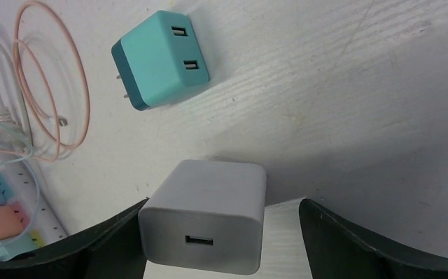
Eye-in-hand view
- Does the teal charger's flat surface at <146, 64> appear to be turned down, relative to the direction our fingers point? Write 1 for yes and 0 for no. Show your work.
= Normal (right, down, forward): x=-0.49, y=0.25, z=-0.83
Fingers: x=0.02, y=-0.69, z=0.73
Result: 0
